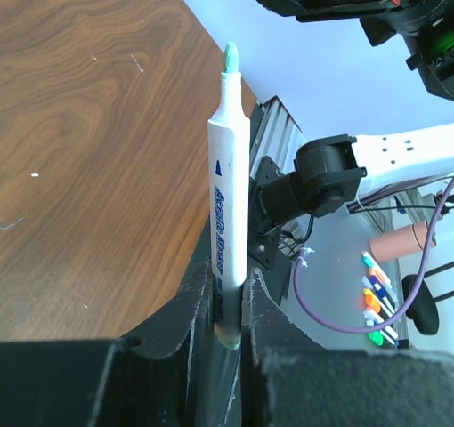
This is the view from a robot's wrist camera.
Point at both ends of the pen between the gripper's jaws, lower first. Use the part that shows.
x=230, y=349 and x=229, y=43
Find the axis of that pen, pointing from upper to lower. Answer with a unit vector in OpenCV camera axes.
[0.01, 0.90, 0.44]
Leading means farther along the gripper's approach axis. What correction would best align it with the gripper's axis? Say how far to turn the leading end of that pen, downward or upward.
Turn it 68 degrees downward
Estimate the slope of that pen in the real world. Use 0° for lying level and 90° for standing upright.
36 degrees
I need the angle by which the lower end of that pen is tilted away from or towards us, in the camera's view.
29 degrees away from us
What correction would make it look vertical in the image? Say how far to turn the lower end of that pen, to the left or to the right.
0 degrees
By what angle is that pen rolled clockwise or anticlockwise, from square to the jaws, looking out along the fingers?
1 degree clockwise
